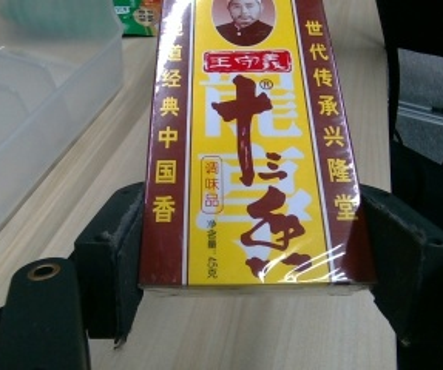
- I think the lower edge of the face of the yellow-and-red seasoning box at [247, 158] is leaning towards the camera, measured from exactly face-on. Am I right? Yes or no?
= Yes
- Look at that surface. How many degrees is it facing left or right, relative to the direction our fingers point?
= 0 degrees
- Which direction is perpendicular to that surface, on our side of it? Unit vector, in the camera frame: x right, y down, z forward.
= (0.01, -0.40, -0.92)
